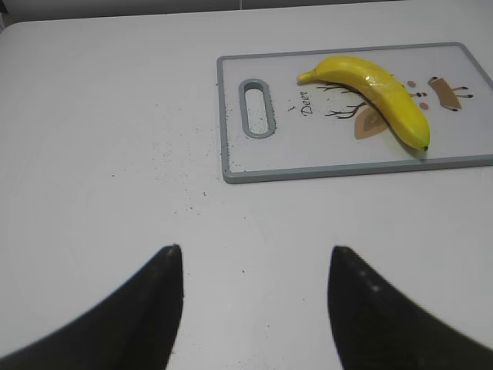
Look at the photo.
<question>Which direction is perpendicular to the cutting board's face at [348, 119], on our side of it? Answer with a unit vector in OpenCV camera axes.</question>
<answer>x=-0.05, y=-0.60, z=-0.80</answer>
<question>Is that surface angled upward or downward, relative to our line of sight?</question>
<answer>Up.</answer>
